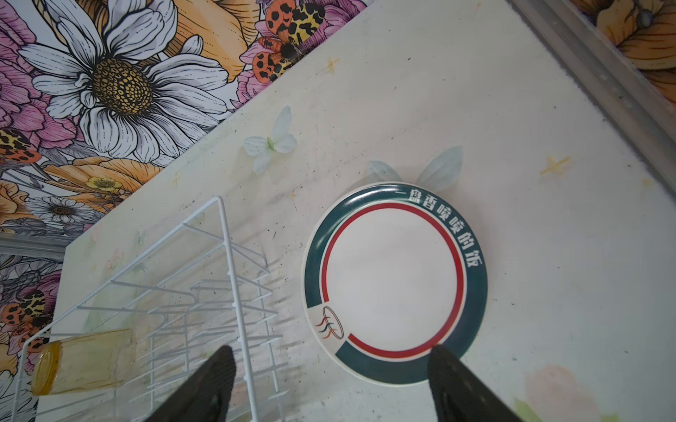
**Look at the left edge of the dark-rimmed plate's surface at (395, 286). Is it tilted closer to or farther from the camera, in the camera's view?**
Farther

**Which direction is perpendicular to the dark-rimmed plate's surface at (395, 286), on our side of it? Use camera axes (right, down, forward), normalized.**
(-0.47, -0.30, -0.83)

